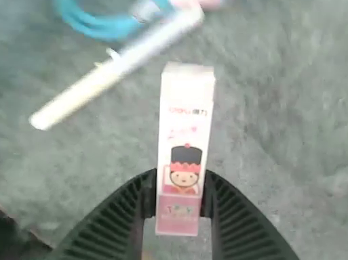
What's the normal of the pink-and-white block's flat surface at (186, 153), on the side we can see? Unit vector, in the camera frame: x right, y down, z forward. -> [-0.11, 0.34, -0.93]
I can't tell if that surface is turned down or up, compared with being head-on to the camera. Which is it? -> Down.
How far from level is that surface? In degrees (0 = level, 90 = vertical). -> 7°.
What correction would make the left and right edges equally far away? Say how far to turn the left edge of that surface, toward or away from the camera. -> Turn it 5° toward the camera.
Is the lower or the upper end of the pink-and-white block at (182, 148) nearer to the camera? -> Upper.
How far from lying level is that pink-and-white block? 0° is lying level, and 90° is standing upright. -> 5°.
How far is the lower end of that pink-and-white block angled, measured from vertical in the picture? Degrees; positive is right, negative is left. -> -4
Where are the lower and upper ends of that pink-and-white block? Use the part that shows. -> (176, 235) and (188, 63)
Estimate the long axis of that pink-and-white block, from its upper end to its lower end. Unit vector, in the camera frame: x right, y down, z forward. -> [-0.05, 0.93, 0.35]
